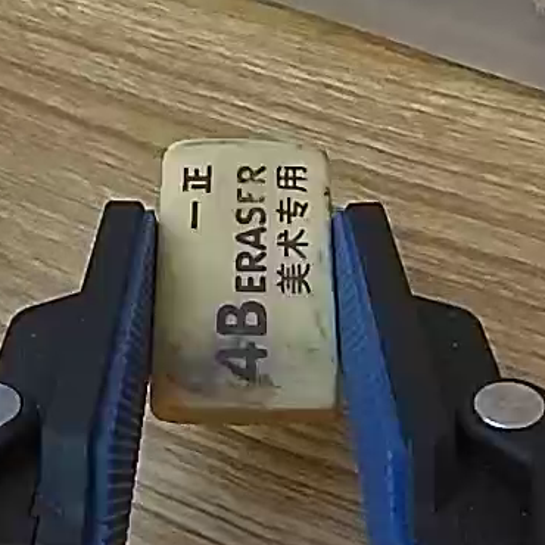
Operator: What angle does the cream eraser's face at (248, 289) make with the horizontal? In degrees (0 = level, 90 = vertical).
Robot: 9°
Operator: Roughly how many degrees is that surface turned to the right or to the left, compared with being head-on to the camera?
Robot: 0°
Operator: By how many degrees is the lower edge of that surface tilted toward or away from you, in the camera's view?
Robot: toward me by 21°
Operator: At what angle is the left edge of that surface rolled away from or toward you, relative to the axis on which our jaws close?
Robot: away from me by 1°
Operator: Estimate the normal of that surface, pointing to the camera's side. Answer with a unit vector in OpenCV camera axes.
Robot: x=0.03, y=-0.38, z=-0.93
